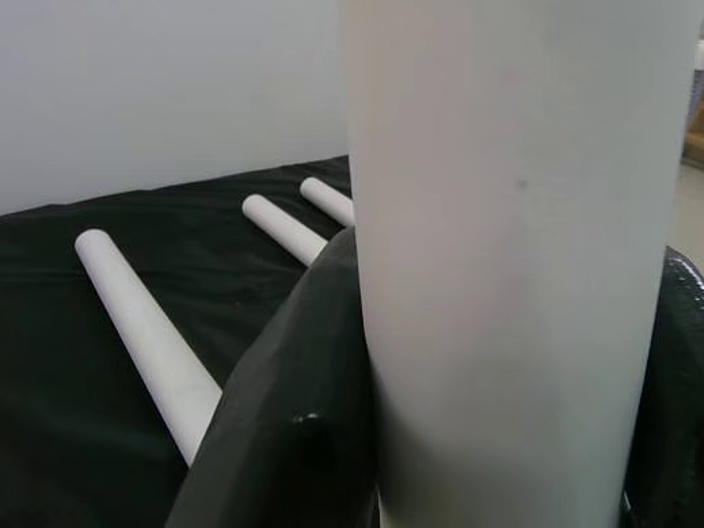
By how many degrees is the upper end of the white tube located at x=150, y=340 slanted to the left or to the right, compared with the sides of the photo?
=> 29 degrees left
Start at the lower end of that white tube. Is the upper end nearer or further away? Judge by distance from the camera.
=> further away
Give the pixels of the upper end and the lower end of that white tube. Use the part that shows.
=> x=89, y=230 and x=211, y=449
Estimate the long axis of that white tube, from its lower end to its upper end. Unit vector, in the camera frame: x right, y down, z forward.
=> x=-0.55, y=-0.47, z=0.69
